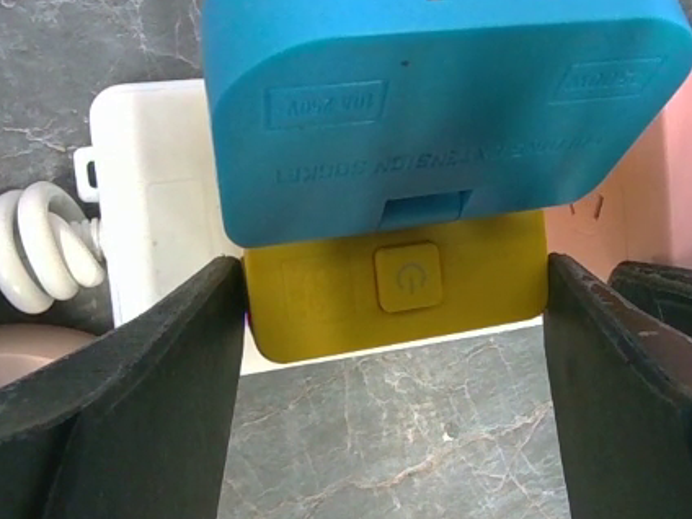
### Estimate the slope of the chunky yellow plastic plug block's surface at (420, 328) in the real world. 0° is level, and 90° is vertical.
5°

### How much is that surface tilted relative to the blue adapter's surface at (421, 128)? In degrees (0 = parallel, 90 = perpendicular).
52°

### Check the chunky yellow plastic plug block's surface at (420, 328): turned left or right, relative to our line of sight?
Right

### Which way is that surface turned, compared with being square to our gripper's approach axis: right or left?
Right

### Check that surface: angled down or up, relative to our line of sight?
Down

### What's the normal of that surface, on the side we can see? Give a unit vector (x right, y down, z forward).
[0.16, 0.24, -0.96]

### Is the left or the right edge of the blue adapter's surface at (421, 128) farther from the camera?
The right edge

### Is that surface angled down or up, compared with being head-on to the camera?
Down

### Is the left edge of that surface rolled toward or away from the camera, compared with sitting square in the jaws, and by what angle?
Toward the camera by 11°

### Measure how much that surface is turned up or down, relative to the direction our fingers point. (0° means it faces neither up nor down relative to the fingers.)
Down by 11°

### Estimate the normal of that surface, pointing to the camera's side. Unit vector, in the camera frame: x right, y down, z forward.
[0.17, 0.91, -0.39]

